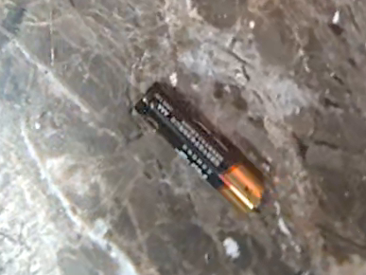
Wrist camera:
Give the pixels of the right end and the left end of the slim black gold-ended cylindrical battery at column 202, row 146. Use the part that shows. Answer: column 261, row 203 and column 146, row 92
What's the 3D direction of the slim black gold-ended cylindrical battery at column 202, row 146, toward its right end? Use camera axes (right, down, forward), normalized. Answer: (0.75, 0.66, 0.05)
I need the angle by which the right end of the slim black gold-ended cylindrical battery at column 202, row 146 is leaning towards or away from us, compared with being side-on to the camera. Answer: away by 5 degrees
